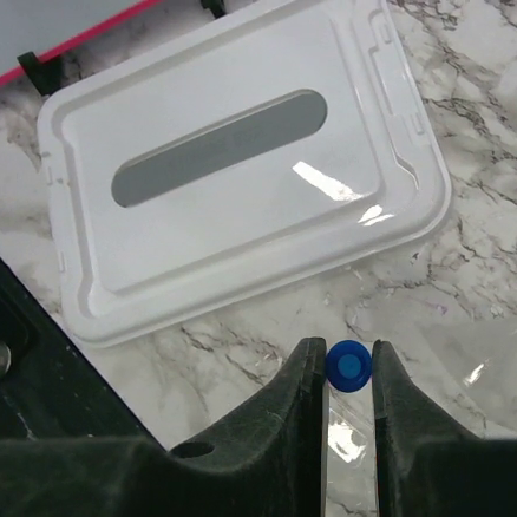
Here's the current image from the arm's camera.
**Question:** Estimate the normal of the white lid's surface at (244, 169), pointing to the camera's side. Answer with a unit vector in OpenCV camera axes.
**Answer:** [-0.42, -0.23, -0.88]

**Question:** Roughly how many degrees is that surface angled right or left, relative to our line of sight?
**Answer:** left by 28°

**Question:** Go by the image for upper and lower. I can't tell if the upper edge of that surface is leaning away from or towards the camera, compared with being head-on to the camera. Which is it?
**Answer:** away

